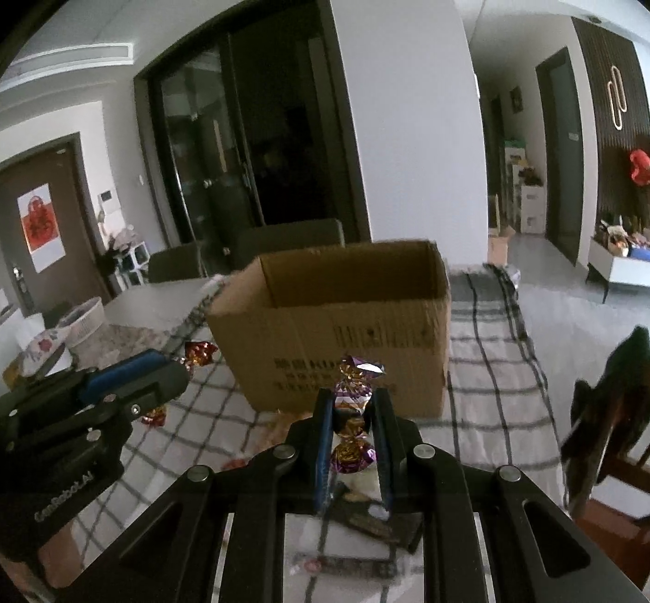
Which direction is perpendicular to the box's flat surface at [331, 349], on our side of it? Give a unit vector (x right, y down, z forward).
[-0.24, 0.53, -0.82]
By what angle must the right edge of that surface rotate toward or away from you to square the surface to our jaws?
Turn it 9° away from me.
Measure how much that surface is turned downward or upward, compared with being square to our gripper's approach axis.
21° downward.
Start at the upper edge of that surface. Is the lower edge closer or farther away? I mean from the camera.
Farther away.
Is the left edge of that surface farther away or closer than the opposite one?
Farther away.
